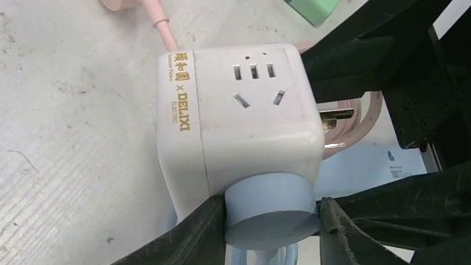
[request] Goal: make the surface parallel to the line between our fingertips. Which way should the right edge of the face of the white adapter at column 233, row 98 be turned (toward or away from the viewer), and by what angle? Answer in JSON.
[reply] {"turn": "toward", "degrees": 5}
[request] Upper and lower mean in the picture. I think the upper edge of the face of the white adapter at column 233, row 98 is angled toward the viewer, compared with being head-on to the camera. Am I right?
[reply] no
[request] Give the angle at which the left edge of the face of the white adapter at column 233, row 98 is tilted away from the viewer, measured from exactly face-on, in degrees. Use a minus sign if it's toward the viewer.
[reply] 2
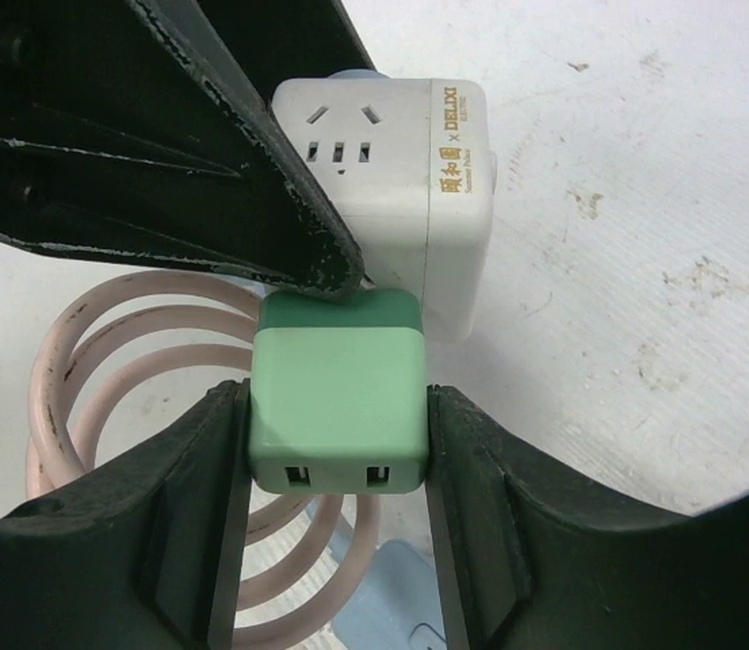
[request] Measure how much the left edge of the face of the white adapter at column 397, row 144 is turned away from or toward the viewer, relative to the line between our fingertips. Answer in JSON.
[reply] {"direction": "away", "degrees": 2}
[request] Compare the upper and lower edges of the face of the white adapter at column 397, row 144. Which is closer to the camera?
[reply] the lower edge
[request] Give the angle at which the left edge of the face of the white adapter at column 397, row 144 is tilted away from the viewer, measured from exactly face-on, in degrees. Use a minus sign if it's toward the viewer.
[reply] -3
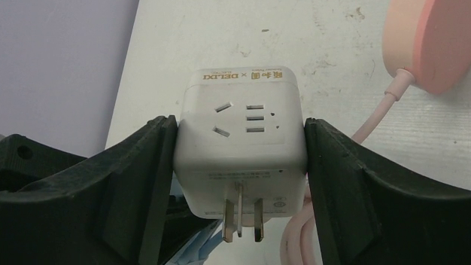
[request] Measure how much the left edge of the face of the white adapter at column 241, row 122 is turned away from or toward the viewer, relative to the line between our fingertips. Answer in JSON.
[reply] {"direction": "away", "degrees": 6}
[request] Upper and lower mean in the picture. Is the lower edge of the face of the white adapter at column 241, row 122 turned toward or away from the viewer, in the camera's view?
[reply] toward
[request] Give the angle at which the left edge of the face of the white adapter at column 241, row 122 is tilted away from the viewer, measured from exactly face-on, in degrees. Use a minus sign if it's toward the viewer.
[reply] 8
